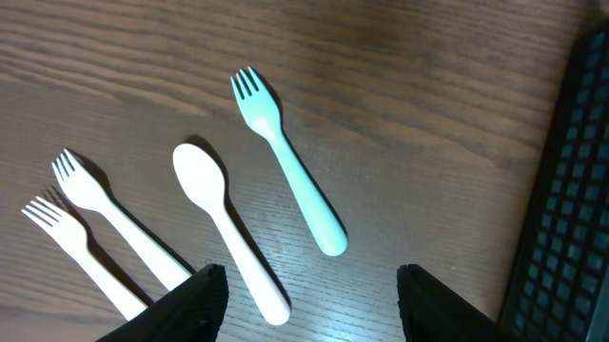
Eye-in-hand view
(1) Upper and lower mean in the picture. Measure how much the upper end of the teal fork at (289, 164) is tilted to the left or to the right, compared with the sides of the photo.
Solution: To the left by 30°.
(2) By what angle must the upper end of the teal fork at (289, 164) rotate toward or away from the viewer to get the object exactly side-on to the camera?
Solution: Turn it away from the viewer by 1°.
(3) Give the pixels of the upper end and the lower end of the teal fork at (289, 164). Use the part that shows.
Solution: (237, 71) and (340, 253)
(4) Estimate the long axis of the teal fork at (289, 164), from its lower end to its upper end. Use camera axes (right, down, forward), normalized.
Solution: x=-0.49, y=-0.87, z=-0.06
